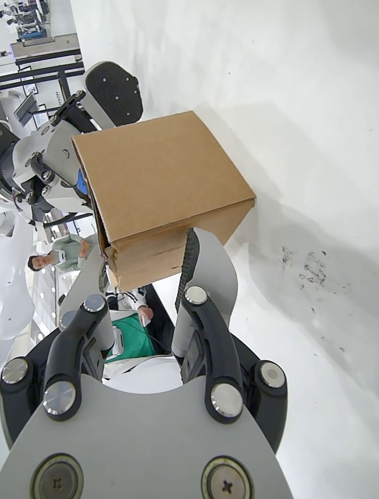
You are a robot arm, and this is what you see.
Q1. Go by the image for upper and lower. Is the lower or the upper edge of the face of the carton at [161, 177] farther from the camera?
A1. upper

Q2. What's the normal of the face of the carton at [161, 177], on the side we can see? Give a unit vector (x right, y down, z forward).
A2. [0.19, -0.47, -0.86]

